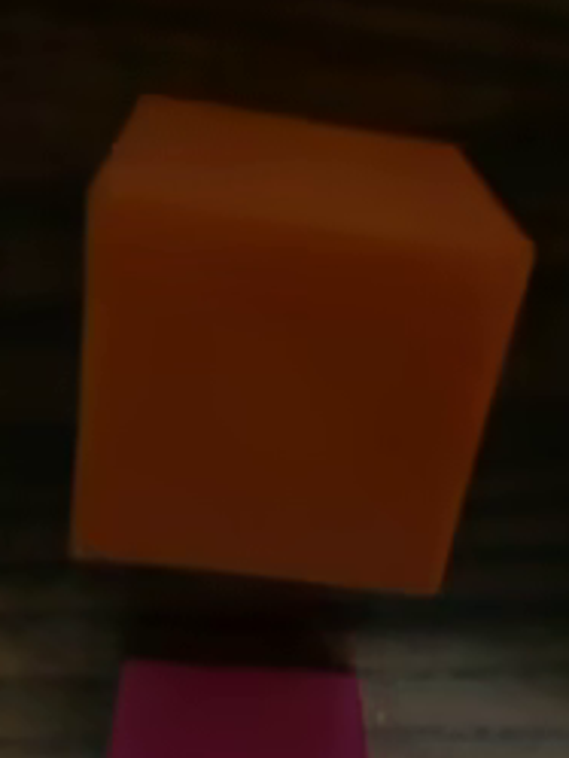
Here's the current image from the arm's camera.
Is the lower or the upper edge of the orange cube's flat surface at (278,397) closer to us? upper
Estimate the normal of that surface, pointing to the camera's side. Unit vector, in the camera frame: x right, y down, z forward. (0.03, 0.44, -0.90)
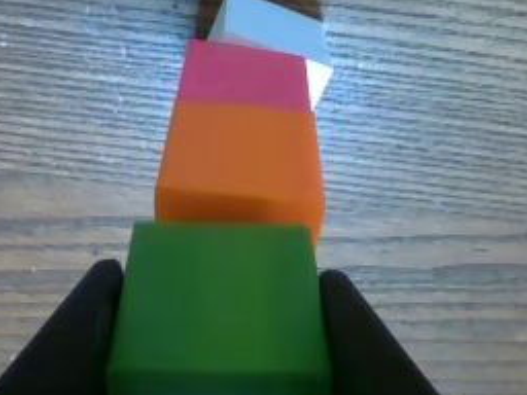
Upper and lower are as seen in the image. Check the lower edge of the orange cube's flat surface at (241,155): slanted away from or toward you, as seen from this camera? toward
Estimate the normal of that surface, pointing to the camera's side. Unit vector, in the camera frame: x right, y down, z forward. (0.07, -0.74, -0.67)
